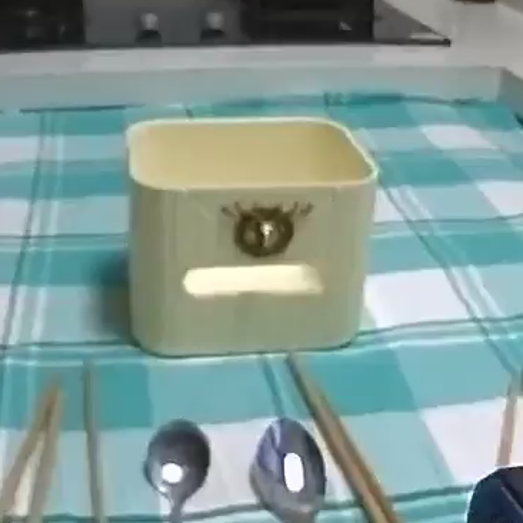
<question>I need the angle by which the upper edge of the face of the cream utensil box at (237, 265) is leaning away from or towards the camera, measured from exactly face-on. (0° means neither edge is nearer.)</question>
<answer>Towards by 28 degrees.</answer>
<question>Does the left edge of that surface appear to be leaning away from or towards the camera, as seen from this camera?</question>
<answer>Towards.</answer>
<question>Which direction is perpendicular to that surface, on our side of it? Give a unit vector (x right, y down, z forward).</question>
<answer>x=0.17, y=0.47, z=-0.87</answer>
